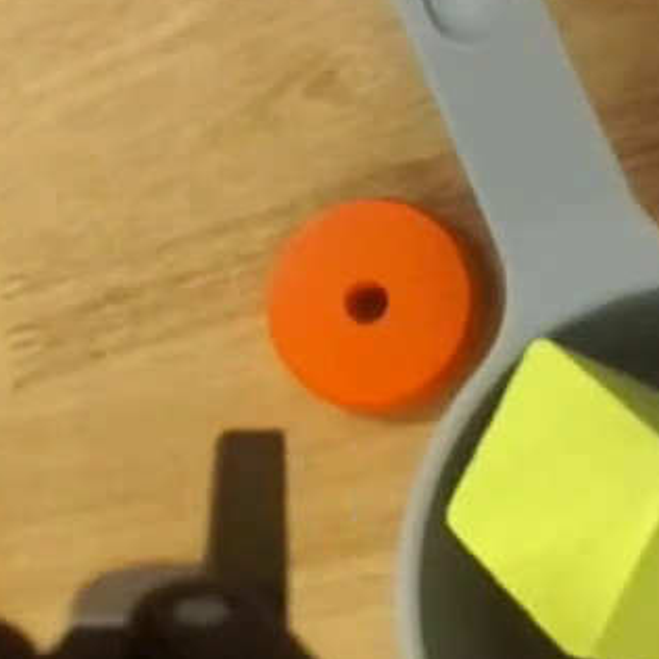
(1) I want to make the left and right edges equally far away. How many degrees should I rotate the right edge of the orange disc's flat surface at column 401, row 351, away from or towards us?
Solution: Turn it away from us by 13 degrees.
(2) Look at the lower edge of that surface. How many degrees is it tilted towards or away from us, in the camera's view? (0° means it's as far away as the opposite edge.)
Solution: Towards by 5 degrees.
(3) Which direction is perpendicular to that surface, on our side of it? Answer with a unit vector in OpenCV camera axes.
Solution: [-0.27, -0.10, -0.96]
